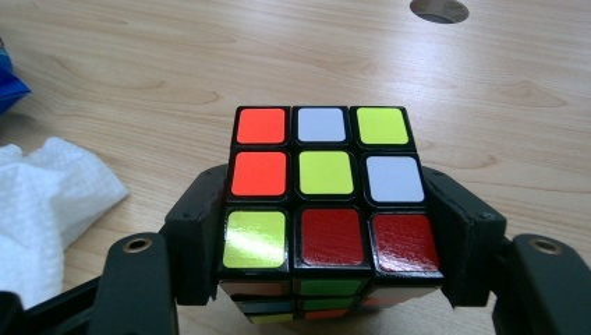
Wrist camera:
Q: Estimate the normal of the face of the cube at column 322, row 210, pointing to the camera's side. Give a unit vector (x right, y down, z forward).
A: x=0.01, y=-0.57, z=-0.82
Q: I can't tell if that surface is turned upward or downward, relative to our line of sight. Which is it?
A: up
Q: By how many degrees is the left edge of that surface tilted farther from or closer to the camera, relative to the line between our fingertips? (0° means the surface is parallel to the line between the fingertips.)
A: 0 degrees
